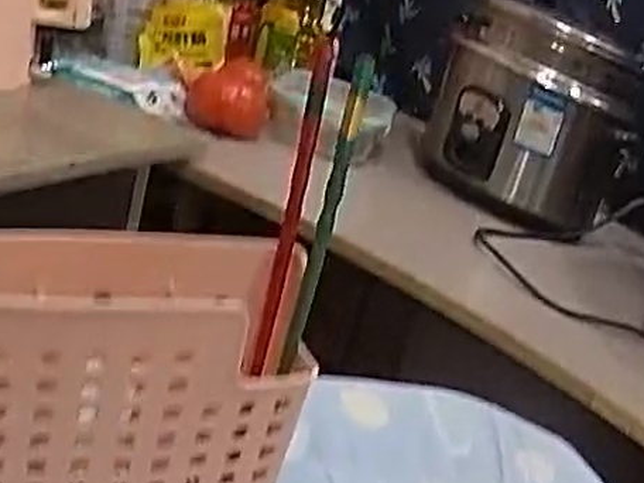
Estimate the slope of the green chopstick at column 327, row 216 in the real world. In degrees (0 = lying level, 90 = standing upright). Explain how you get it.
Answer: Ends: upper column 366, row 56; lower column 282, row 377
Axis, lower to upper (right, down, forward): x=0.28, y=-0.96, z=-0.07
Up: x=0.28, y=-0.88, z=-0.37
Result: 73 degrees
